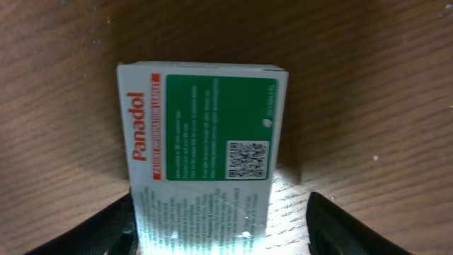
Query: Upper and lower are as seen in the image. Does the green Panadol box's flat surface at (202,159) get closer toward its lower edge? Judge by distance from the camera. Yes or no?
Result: No
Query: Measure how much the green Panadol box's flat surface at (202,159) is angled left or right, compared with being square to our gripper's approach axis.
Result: 2° right
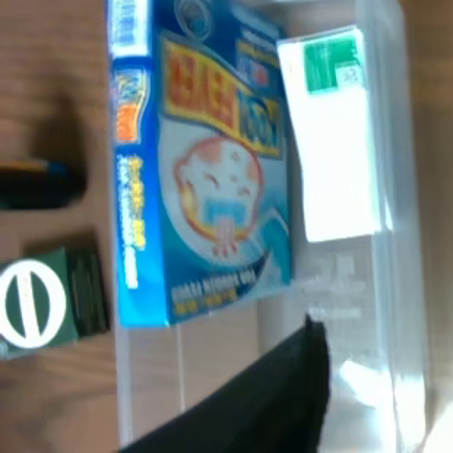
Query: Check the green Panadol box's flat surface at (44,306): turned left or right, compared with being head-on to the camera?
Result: Left
